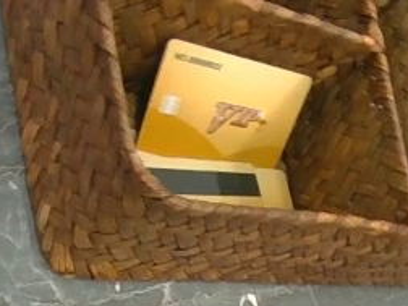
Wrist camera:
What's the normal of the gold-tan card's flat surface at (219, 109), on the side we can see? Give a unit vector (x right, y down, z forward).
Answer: x=0.48, y=0.45, z=-0.75
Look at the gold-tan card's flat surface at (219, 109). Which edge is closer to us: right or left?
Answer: the left edge
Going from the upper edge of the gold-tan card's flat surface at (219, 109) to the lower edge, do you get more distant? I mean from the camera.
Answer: yep
